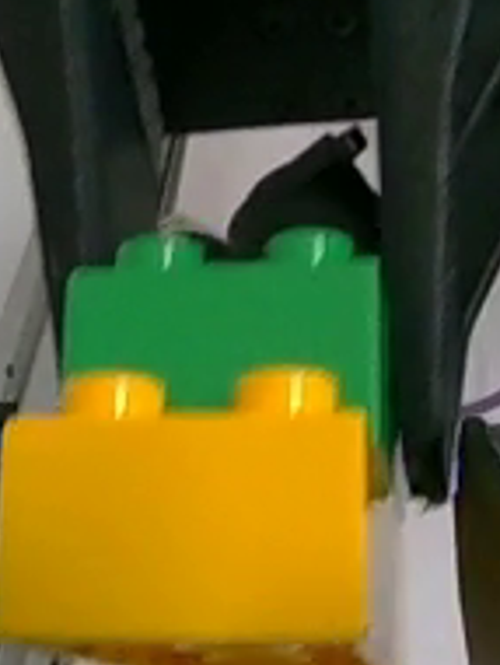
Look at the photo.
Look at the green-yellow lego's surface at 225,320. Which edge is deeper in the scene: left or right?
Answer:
The left edge.
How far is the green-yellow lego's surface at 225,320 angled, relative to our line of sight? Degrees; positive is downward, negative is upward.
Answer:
-24
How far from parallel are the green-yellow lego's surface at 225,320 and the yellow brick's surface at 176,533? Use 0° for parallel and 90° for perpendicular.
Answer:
3°.
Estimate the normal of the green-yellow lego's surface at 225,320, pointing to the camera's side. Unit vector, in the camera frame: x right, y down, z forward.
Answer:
[-0.13, -0.39, -0.91]
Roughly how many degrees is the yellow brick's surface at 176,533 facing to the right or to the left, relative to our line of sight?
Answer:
To the left by 10°.
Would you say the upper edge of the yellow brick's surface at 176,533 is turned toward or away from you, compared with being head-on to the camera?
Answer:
Away from me.
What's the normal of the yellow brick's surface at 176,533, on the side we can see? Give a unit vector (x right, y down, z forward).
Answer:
[-0.13, -0.34, -0.93]
